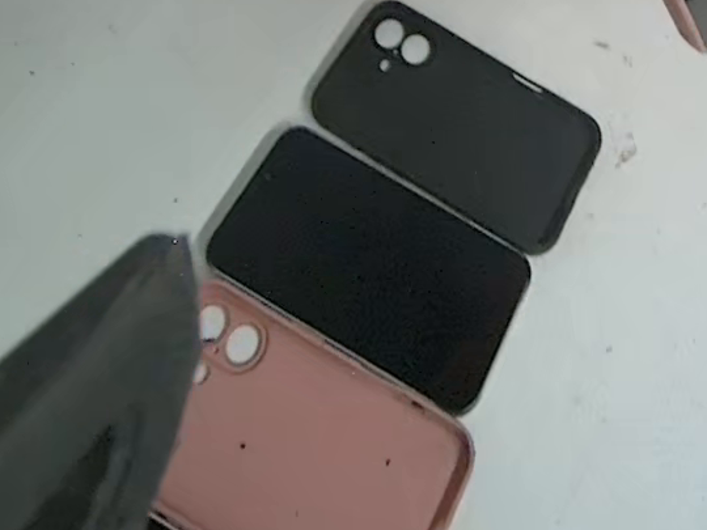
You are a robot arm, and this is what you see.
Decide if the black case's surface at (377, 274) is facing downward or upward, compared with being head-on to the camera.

up

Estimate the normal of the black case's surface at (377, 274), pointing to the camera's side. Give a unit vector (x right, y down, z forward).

(-0.01, -0.25, -0.97)

